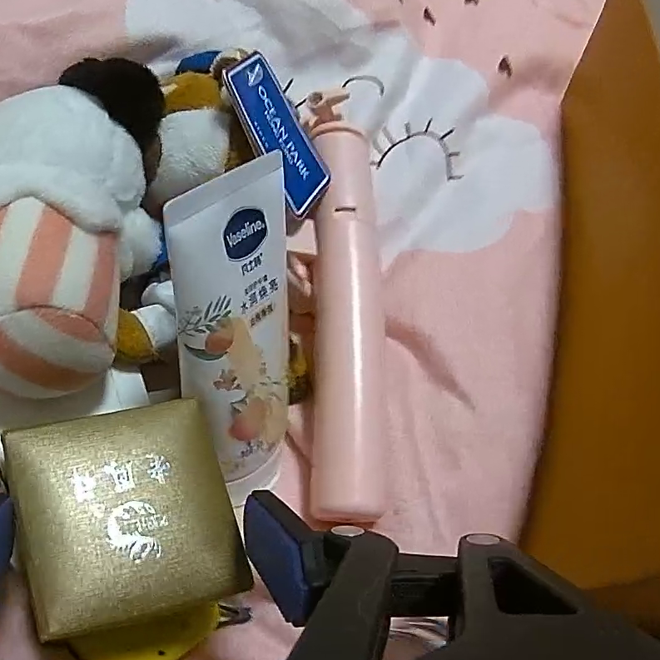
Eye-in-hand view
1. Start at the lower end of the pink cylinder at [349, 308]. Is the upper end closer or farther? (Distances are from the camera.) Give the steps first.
Ends: upper [337, 90]; lower [343, 527]
Axis, lower to upper (right, down, forward): [0.01, -0.94, 0.35]
Result: farther
